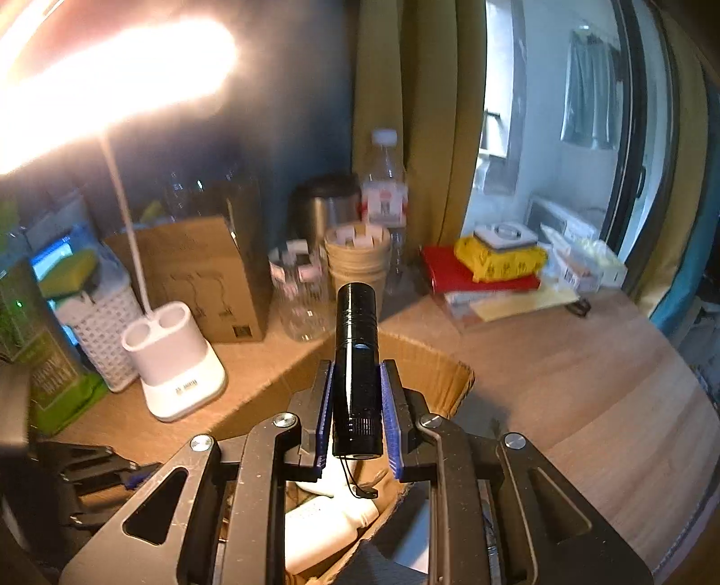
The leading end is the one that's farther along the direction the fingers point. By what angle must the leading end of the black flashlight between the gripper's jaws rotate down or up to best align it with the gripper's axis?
Turn it down by 38°.
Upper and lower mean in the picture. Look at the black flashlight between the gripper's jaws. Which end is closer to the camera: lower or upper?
Lower.
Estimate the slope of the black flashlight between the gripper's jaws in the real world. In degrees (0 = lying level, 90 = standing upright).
17°.
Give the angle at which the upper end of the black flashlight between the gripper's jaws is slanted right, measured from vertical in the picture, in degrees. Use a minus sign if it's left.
0
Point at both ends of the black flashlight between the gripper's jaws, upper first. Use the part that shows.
(358,282) and (356,459)
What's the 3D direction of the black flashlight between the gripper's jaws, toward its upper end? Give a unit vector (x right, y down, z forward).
x=0.00, y=-0.80, z=0.61
